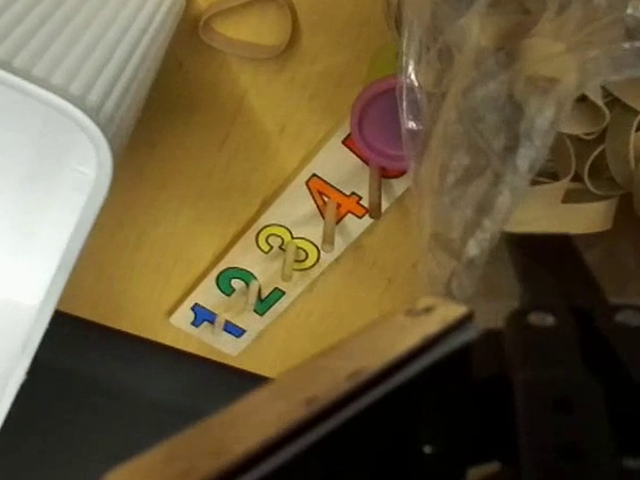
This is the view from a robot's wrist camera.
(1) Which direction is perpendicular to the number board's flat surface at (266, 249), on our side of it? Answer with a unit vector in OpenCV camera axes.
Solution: [-0.17, 0.59, -0.79]
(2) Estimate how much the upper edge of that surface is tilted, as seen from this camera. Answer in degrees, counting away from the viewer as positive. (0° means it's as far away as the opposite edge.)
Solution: -38
